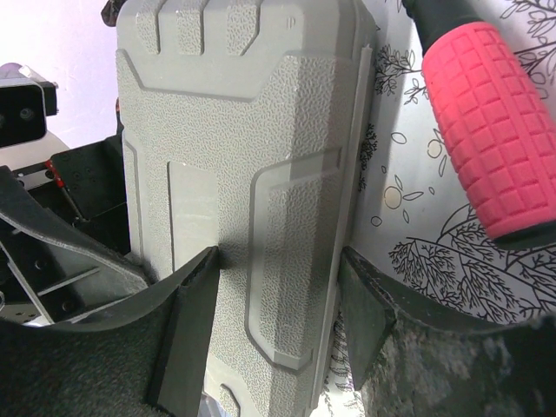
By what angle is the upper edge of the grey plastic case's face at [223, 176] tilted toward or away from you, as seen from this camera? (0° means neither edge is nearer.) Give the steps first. Normal (right, down, forward): (-0.61, 0.20, -0.77)
Result: Toward me by 11°.
